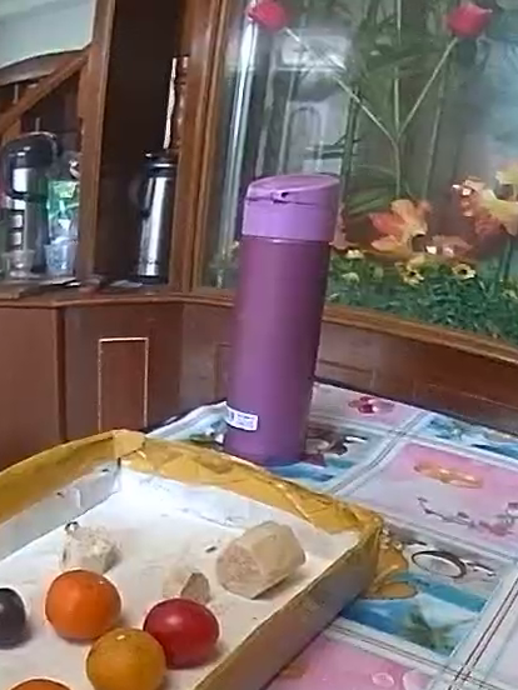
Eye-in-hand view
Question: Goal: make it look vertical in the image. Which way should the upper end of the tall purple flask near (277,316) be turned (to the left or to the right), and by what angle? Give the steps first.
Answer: Ends: upper (295,171); lower (261,464)
Result: turn it 7 degrees left

